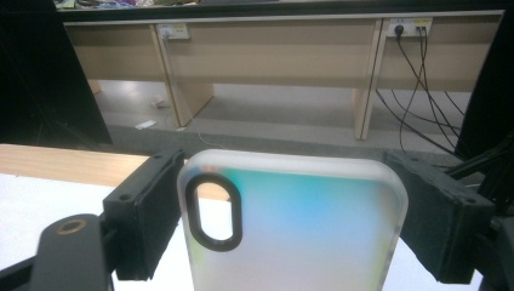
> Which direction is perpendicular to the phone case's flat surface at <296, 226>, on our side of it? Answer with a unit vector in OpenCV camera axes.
(-0.12, 0.36, -0.93)
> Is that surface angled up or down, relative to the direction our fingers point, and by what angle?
4° down
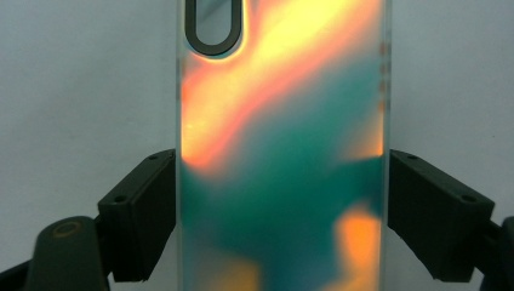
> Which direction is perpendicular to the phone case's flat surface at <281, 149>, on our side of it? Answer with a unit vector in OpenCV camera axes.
(-0.01, 0.05, -1.00)
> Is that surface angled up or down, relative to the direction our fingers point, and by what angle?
15° up
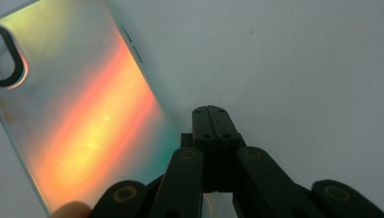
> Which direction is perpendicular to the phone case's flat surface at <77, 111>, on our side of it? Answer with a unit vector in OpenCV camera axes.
(0.05, -0.08, -1.00)
